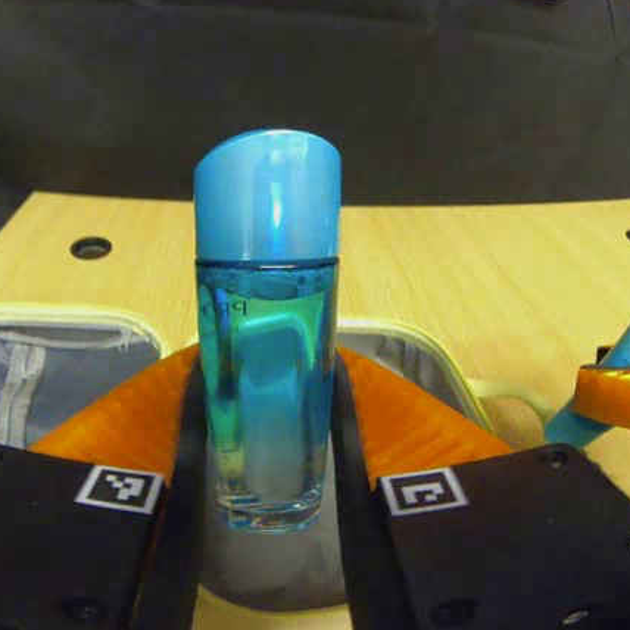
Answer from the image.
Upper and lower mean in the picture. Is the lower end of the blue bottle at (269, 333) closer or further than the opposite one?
Further

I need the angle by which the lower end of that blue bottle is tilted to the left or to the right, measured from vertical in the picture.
2 degrees right

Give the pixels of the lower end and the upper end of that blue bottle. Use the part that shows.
(276, 530) and (263, 130)

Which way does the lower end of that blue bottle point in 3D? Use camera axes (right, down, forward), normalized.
[0.01, 0.95, 0.32]

